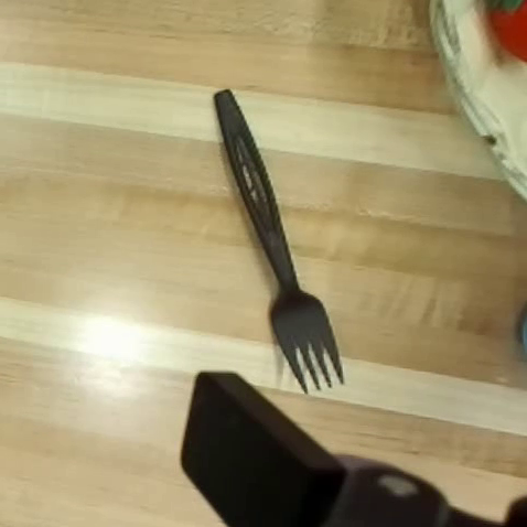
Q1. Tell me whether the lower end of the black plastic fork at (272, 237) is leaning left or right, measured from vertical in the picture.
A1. right

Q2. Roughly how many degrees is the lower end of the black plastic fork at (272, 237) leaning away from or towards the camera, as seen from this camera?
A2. away from the camera by 24 deg

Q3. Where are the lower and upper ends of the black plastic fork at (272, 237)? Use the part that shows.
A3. (322, 388) and (223, 90)

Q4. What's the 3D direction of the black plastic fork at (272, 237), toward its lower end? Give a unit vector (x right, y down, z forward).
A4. [0.27, 0.87, 0.41]

